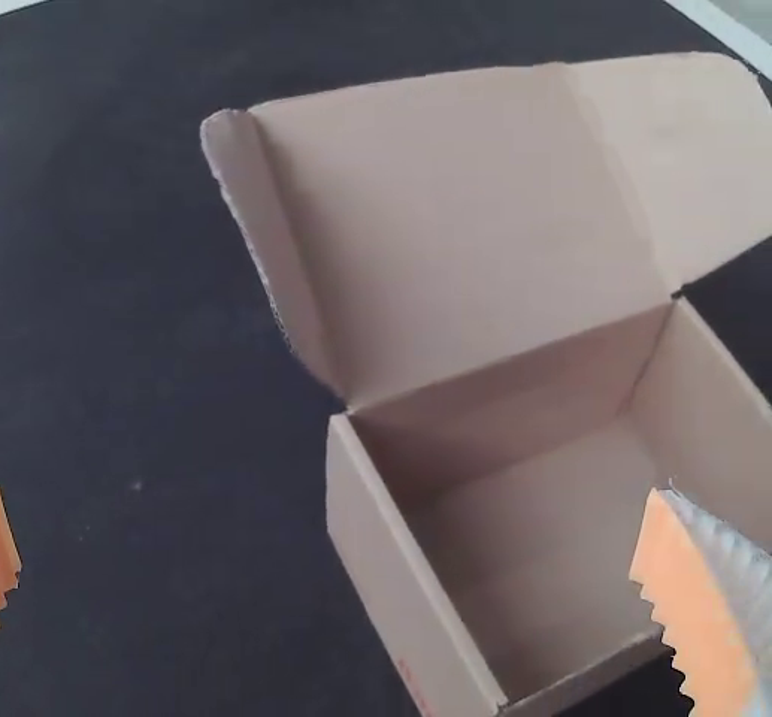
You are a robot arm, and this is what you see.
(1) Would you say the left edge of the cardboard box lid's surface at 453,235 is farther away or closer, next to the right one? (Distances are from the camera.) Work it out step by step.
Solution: Normal (right, down, forward): x=0.30, y=-0.21, z=-0.93
Result: closer
